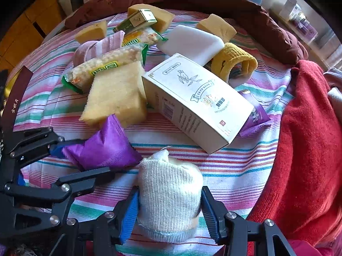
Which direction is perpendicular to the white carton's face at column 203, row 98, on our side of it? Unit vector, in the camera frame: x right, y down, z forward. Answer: (0.01, -0.35, -0.94)
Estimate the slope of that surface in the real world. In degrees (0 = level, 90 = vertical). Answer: 1 deg
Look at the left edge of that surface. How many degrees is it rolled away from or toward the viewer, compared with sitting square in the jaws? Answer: 0 deg
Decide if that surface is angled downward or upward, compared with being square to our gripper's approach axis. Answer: up
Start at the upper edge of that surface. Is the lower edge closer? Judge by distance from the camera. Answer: yes
